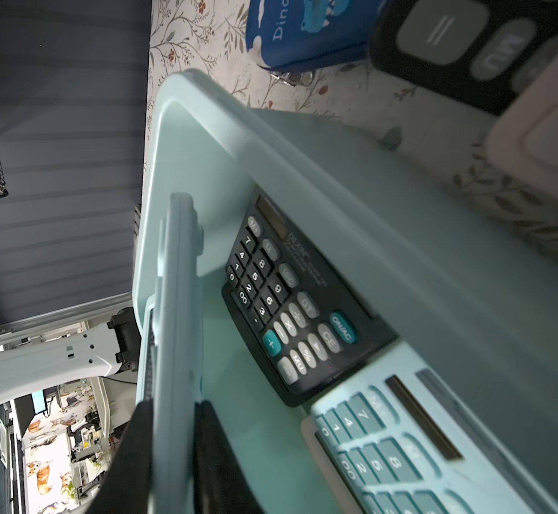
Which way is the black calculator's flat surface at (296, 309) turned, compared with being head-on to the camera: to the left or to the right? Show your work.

Normal (right, down, forward): (-0.77, 0.26, -0.59)
Result: left

